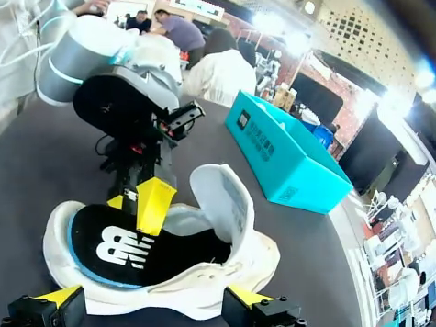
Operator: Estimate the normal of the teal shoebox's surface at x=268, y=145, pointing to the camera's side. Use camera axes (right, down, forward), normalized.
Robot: (-0.86, -0.20, -0.47)
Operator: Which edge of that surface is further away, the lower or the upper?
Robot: the upper edge
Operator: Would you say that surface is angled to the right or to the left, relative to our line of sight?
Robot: to the left
